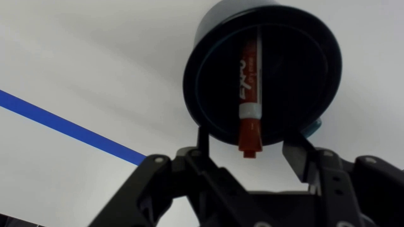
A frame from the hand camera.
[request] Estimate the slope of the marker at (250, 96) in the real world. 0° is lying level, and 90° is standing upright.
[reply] 45 degrees
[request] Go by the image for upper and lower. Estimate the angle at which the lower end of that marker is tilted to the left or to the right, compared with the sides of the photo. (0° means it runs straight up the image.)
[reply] 1 degree left
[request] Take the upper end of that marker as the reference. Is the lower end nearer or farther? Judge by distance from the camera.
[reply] Nearer
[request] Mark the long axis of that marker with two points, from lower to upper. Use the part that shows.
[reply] (249, 158) and (251, 32)
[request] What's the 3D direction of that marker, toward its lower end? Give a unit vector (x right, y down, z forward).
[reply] x=-0.05, y=0.98, z=-0.19
